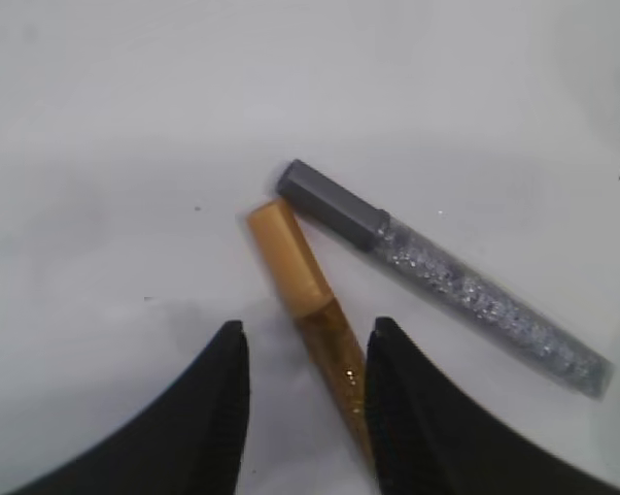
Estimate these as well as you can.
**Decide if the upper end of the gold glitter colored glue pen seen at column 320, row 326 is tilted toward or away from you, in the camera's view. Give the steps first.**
Ends: upper column 266, row 204; lower column 381, row 462
Axis, lower to upper (right, down, forward): x=-0.39, y=-0.90, z=-0.20
Result: toward

